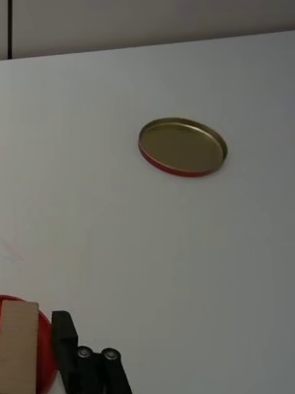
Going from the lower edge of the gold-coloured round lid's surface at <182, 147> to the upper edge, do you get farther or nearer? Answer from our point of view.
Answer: Farther.
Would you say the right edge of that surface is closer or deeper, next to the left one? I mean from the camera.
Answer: Deeper.
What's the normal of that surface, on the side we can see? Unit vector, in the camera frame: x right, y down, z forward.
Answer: x=0.26, y=-0.64, z=-0.73
